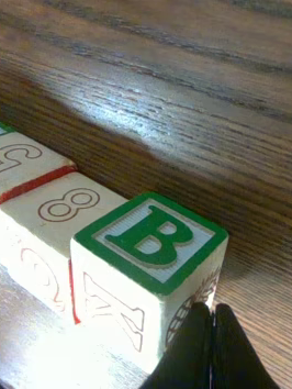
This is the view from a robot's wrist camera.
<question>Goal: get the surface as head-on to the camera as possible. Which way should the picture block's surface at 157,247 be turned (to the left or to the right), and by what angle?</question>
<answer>turn it 4 degrees left</answer>
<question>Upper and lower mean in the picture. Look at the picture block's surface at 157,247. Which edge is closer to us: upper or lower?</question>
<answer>lower</answer>
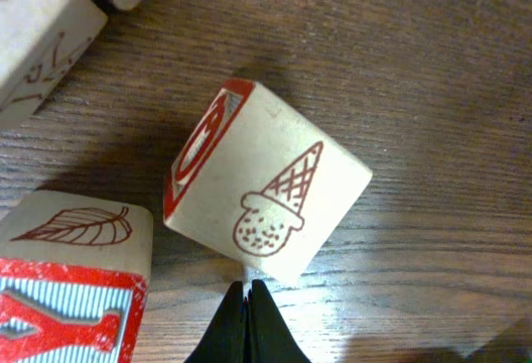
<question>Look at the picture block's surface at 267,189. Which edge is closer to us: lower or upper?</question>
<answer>upper</answer>
